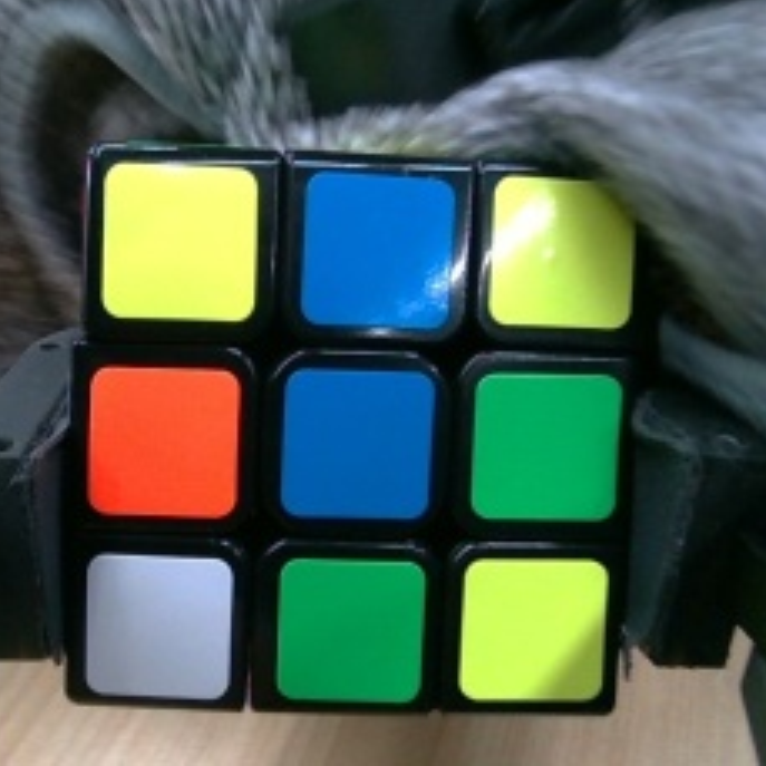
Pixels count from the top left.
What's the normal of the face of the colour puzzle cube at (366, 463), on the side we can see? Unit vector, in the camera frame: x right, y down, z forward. (0.14, 0.10, -0.98)
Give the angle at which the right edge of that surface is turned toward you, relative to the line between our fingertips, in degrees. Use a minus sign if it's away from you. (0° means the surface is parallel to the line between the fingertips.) 2
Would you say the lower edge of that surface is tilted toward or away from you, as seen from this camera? away
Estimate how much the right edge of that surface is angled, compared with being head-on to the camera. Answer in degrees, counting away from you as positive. 7
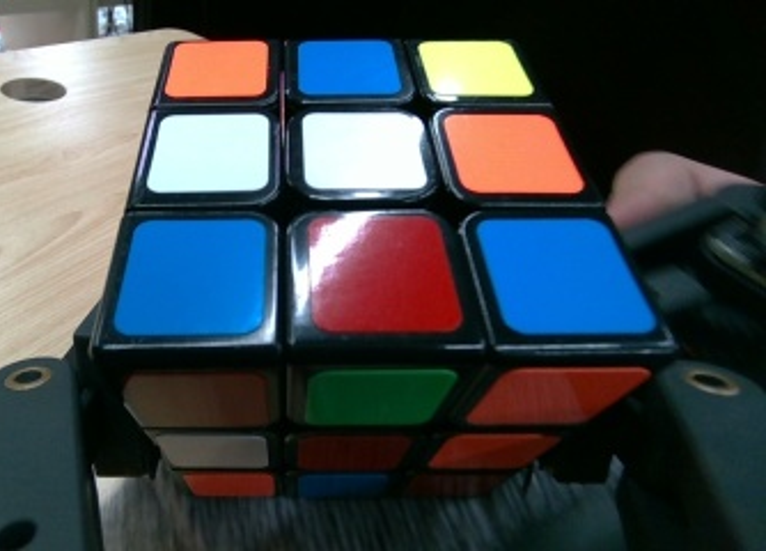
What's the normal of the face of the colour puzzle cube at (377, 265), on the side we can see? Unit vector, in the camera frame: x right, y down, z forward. (0.17, -0.54, -0.83)
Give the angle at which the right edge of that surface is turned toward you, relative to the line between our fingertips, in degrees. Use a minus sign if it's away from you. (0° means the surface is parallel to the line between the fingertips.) 0
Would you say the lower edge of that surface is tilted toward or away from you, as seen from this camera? toward
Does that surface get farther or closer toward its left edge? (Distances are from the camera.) closer
